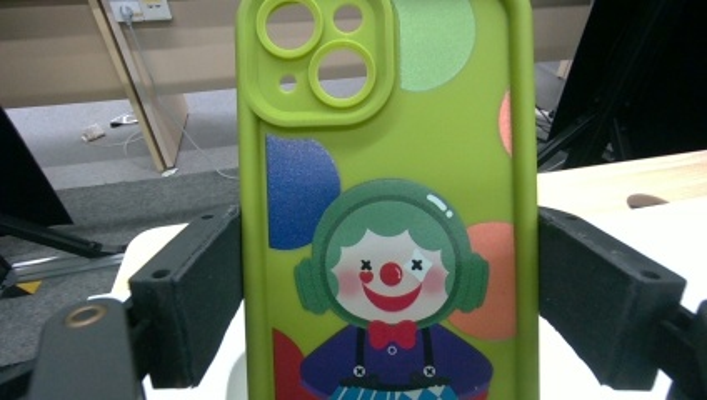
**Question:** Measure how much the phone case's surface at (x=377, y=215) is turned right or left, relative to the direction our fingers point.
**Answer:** 2 deg left.

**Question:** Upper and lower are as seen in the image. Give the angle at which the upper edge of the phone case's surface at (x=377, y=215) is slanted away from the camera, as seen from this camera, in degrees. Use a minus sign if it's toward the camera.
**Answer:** -3

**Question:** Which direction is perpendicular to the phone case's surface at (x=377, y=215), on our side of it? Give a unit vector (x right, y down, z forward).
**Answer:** x=-0.03, y=0.01, z=-1.00

